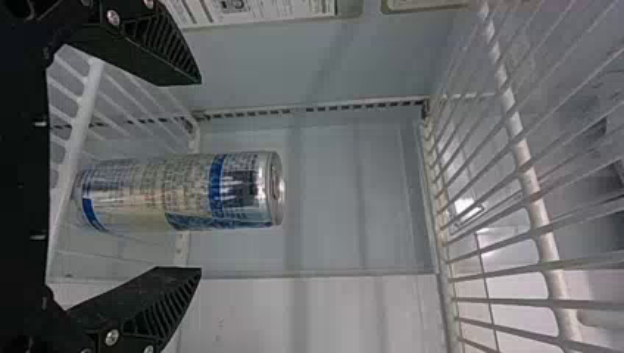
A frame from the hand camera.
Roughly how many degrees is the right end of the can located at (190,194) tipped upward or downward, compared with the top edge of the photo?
2 degrees upward.
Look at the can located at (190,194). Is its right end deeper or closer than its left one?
Closer.
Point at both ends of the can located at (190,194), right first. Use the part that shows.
(284,190) and (72,198)
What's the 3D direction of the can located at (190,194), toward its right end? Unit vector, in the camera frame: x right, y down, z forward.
(1.00, -0.04, -0.07)
